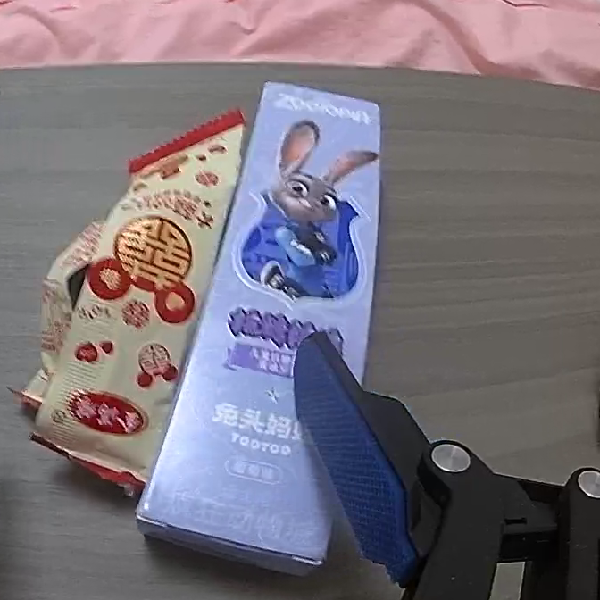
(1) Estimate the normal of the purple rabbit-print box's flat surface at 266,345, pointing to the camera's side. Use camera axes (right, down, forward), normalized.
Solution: (0.19, -0.49, -0.85)
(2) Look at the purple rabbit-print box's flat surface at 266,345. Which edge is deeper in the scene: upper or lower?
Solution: upper
